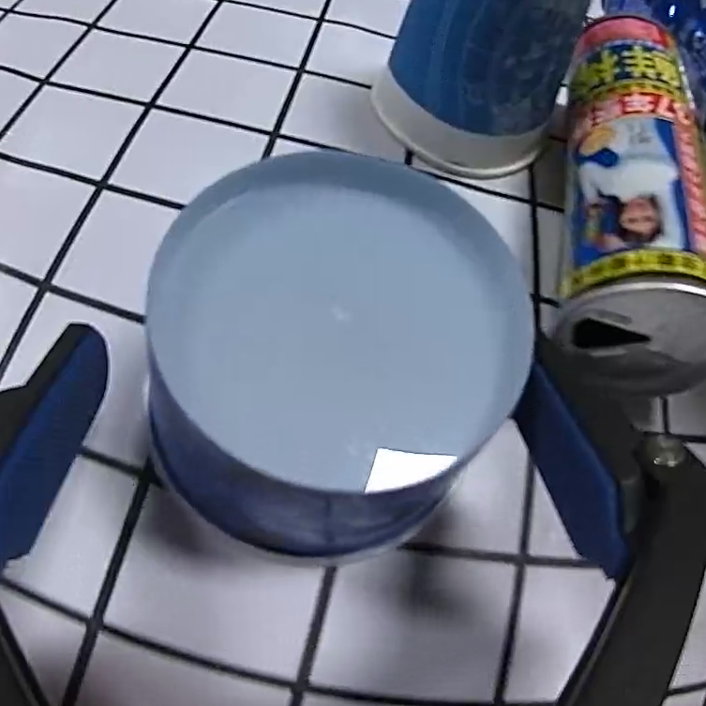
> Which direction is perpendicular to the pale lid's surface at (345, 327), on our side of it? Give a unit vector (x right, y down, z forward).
x=0.19, y=-0.31, z=-0.93
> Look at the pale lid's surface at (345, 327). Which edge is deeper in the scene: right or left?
right
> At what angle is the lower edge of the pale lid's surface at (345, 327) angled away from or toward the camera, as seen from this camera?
toward by 21°
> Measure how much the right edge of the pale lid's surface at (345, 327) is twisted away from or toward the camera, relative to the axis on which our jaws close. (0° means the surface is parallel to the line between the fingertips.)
away by 5°
